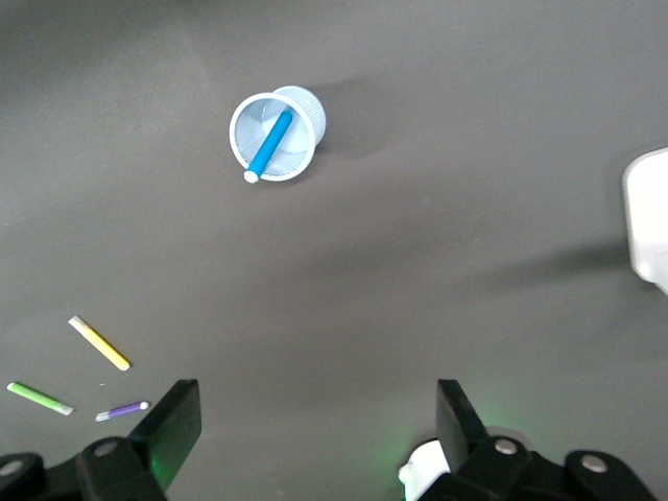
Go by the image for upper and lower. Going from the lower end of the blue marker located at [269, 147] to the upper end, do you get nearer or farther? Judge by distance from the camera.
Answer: Farther
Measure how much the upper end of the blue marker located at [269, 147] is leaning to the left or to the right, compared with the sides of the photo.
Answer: Right by 31 deg
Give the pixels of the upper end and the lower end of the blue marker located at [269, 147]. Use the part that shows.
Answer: [289, 112] and [248, 181]
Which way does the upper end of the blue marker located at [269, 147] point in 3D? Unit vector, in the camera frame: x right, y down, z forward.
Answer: [0.36, -0.83, 0.42]
